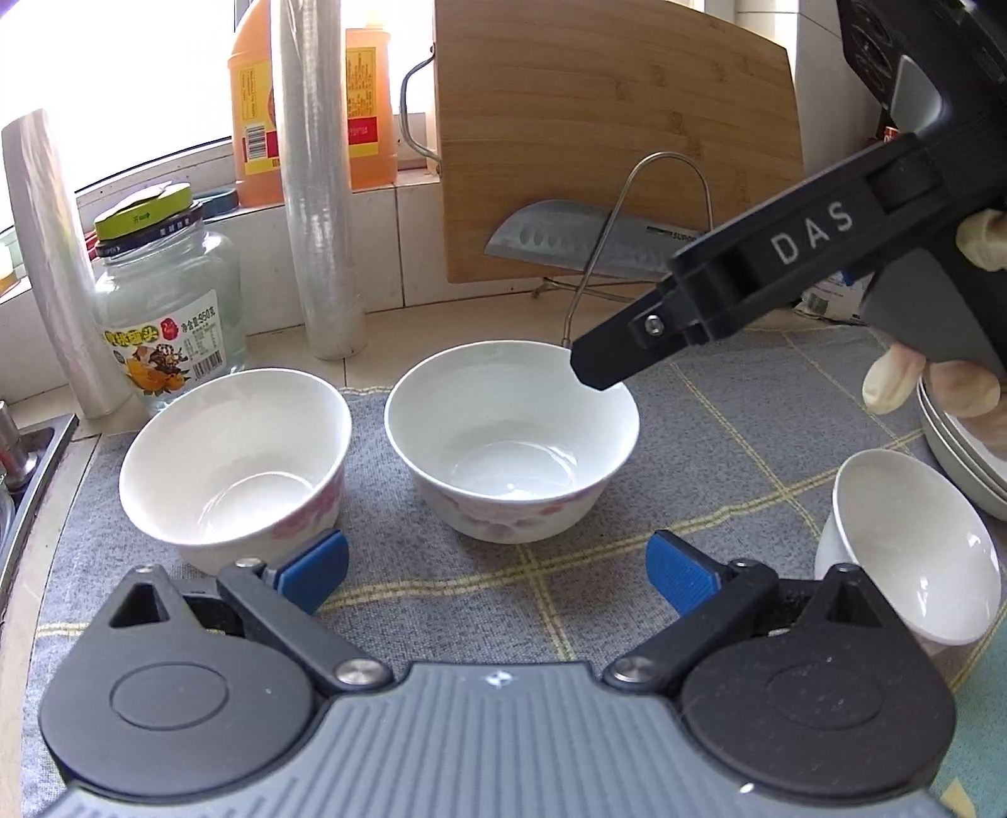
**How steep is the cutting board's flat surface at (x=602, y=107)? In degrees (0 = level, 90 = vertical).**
71°

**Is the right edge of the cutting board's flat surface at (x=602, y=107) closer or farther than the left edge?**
farther

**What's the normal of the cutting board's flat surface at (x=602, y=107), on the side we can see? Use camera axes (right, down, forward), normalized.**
[0.28, 0.29, -0.91]

